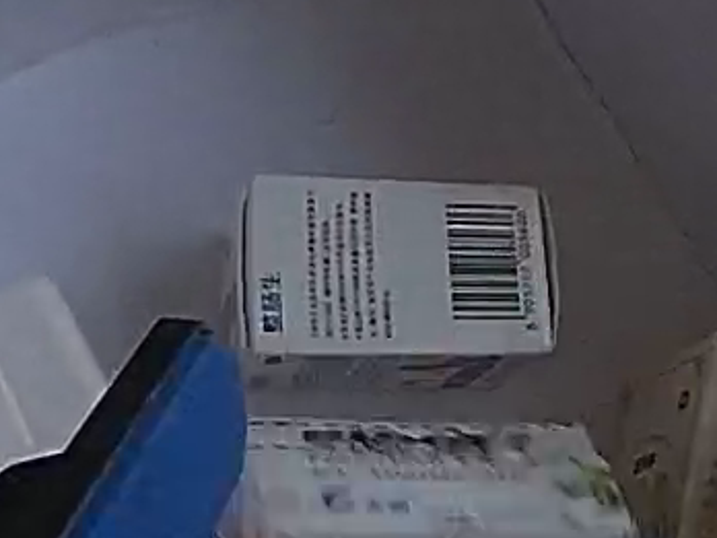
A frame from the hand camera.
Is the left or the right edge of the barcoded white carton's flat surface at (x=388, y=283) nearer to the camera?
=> left
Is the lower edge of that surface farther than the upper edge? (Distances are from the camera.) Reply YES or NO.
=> NO
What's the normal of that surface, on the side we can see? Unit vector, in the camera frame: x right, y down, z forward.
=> x=0.17, y=-0.27, z=-0.95
